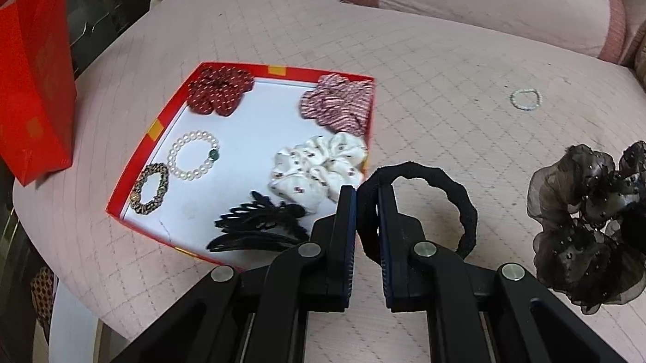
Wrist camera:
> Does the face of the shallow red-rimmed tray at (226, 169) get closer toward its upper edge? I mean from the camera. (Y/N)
N
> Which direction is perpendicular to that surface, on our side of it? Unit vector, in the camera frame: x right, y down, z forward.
x=-0.03, y=-0.53, z=-0.85
